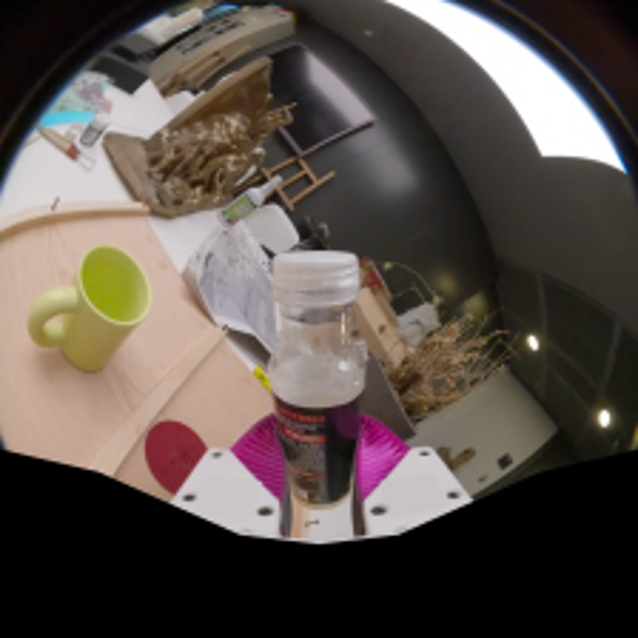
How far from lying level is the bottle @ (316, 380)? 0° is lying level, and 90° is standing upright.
32 deg

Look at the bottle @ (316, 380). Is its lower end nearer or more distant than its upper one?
more distant

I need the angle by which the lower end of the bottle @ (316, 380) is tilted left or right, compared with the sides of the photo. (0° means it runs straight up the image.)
2 deg right

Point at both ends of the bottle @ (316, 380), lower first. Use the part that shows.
(321, 506) and (313, 252)

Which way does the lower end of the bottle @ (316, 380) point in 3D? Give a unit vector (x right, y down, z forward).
x=0.02, y=0.97, z=0.22

